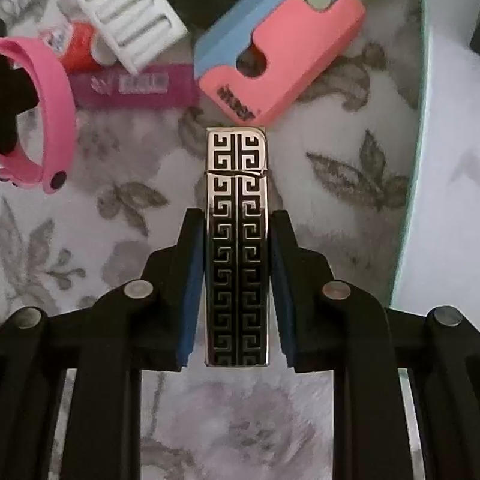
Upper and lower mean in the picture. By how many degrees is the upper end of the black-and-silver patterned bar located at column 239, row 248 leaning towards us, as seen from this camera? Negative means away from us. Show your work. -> Ends: upper column 235, row 127; lower column 243, row 366
Axis, lower to upper (right, down, forward): x=-0.03, y=-1.00, z=-0.01
Result: 2
